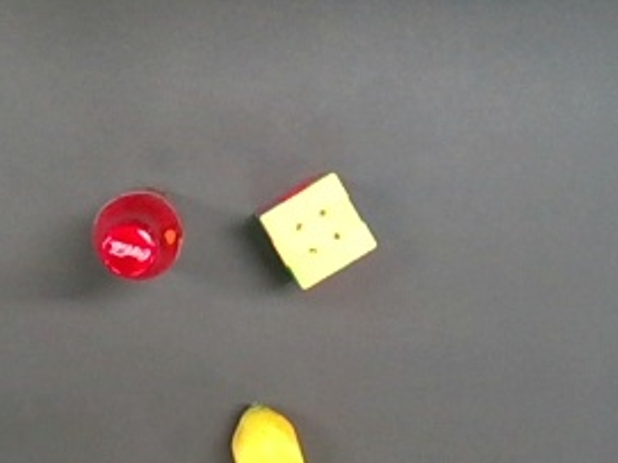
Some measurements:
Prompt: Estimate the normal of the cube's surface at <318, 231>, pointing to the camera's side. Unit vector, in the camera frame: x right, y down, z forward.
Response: x=0.14, y=0.05, z=-0.99

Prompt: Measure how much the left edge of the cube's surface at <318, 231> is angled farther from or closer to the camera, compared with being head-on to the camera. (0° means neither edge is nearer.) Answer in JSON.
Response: {"direction": "closer", "degrees": 8}

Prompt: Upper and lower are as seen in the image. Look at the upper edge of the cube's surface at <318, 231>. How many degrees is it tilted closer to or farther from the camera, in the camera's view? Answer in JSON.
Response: {"direction": "closer", "degrees": 3}

